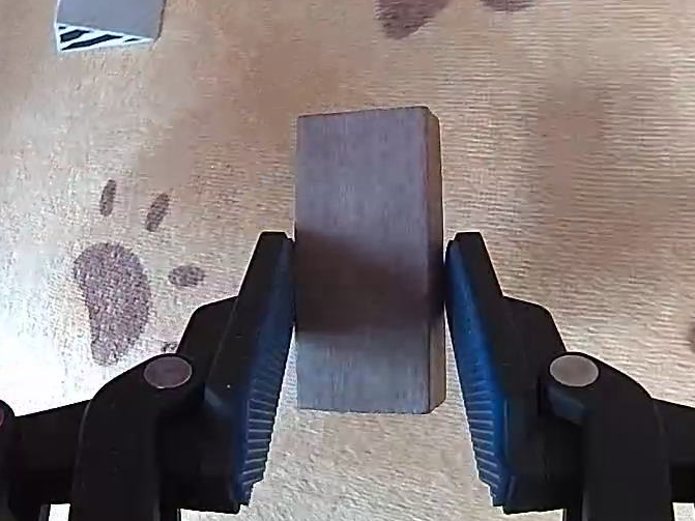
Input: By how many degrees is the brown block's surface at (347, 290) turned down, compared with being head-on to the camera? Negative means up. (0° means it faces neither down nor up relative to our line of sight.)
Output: 0
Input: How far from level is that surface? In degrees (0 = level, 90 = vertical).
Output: 18 degrees
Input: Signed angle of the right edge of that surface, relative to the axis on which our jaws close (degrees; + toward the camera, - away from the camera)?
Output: 3
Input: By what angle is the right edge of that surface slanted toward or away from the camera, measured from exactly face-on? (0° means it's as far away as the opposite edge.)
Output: toward the camera by 6 degrees
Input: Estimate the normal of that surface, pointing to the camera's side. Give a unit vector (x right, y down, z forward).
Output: (-0.10, -0.04, -0.99)
